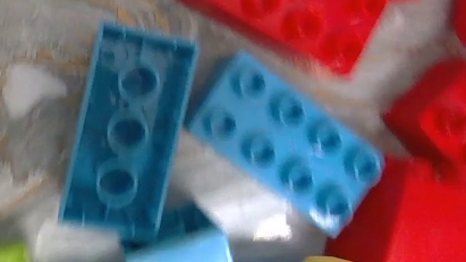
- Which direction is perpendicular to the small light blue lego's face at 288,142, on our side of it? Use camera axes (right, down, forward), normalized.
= [0.34, 0.12, -0.93]
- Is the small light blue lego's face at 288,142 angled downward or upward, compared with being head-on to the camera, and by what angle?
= Down by 9°.
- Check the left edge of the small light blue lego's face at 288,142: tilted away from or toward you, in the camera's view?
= Toward.
